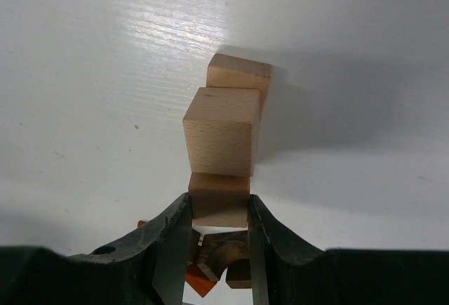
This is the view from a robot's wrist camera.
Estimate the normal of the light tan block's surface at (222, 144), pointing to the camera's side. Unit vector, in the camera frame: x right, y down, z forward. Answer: (-0.17, 0.65, -0.74)
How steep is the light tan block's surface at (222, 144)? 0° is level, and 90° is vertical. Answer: 1 deg
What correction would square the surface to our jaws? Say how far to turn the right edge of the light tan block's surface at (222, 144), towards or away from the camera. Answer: turn it away from the camera by 9 deg
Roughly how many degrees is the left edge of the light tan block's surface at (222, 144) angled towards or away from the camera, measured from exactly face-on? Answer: away from the camera by 13 deg
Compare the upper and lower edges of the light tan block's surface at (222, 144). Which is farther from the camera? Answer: the lower edge
